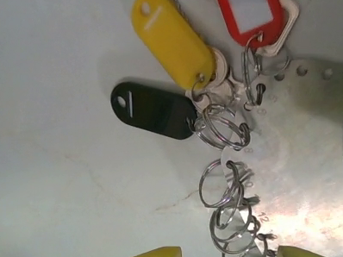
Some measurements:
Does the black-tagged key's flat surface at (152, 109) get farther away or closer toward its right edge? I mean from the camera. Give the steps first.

Normal (right, down, forward): [-0.54, 0.31, -0.78]
Result: closer

